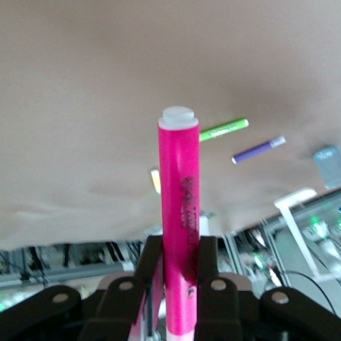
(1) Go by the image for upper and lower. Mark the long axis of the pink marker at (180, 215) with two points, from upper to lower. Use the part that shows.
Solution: (181, 106) and (180, 340)
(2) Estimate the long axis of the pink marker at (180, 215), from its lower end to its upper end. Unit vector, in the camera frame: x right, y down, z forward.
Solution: [-0.01, -0.89, -0.46]
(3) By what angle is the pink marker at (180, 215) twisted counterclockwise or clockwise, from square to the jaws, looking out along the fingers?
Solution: CW by 3°
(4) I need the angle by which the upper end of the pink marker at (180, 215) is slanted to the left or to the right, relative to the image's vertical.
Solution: 0°
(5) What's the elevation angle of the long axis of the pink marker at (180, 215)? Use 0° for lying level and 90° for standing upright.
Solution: 41°
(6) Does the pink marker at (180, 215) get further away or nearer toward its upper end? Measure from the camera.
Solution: nearer
